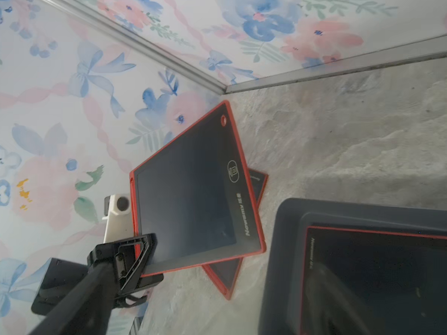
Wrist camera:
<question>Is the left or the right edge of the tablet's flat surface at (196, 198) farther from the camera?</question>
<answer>the left edge</answer>
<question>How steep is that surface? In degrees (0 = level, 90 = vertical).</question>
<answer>21 deg</answer>
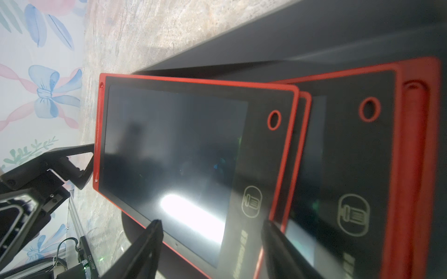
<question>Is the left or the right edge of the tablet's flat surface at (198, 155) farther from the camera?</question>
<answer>the left edge</answer>
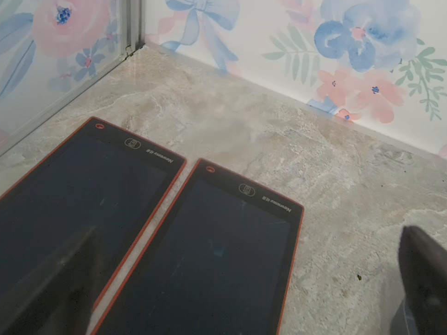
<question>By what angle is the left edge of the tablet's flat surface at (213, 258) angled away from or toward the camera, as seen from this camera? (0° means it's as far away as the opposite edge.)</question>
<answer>toward the camera by 8 deg</answer>
